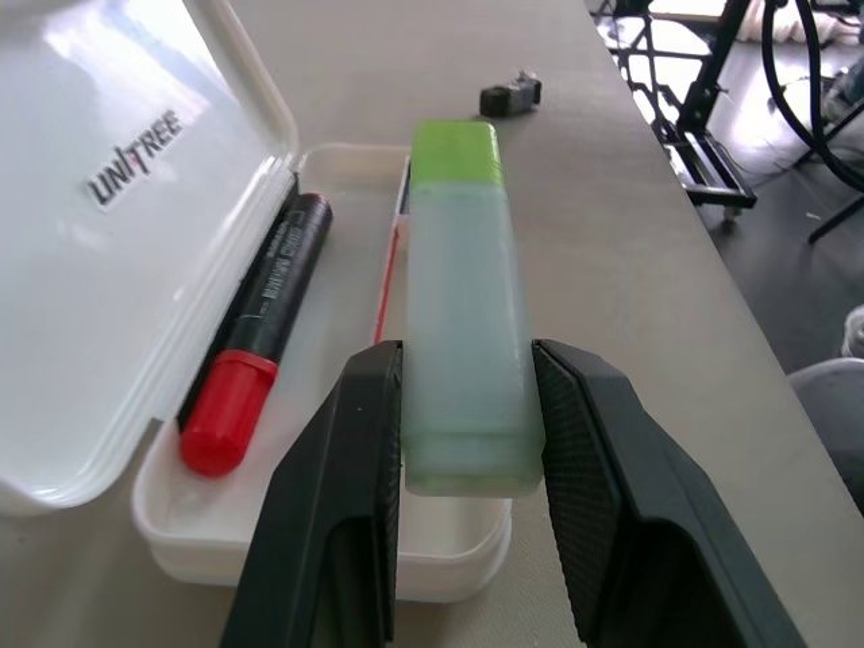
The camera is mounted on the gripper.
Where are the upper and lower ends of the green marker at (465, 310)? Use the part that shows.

(454, 119) and (476, 498)

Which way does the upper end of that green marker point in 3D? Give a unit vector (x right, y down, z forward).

x=0.00, y=-0.76, z=0.65

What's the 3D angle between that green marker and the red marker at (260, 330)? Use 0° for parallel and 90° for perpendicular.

6 degrees.

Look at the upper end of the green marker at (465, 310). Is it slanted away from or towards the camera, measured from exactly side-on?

Away from the camera.

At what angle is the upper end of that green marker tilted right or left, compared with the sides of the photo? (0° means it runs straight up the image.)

Left by 3 degrees.

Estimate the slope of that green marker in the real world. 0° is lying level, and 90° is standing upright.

6 degrees.

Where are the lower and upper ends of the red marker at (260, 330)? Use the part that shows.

(202, 474) and (316, 194)

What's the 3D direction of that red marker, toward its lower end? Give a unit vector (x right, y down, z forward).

x=-0.07, y=0.71, z=-0.70

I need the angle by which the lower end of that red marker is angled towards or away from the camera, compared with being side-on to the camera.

Towards the camera by 43 degrees.

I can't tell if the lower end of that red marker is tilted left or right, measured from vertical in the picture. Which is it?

Left.

